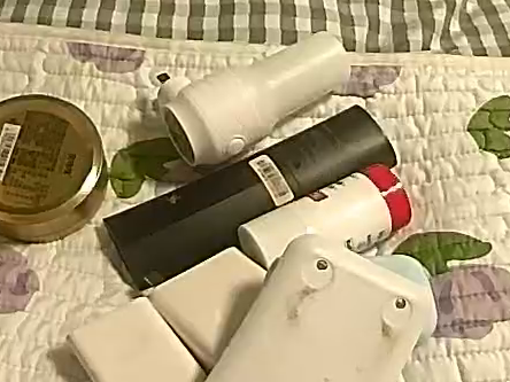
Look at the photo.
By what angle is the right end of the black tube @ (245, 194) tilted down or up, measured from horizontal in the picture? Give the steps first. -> Ends: right (378, 120); left (108, 260)
Result: 27° up
